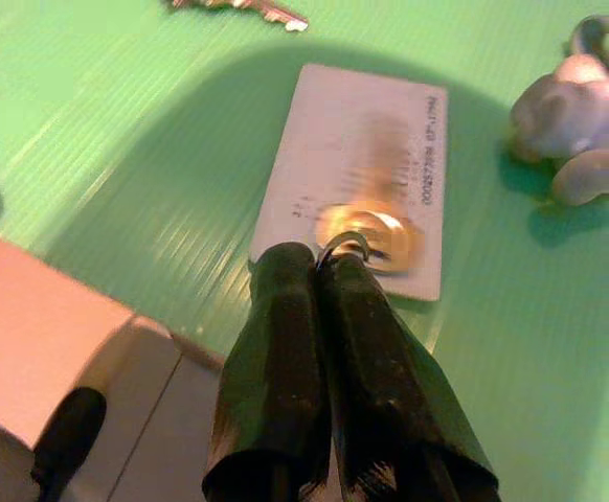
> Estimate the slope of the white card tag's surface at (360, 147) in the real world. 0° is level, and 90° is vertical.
2 degrees
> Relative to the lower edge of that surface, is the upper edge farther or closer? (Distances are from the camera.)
farther
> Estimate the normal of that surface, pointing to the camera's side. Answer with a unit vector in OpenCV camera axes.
[0.07, -0.45, -0.89]
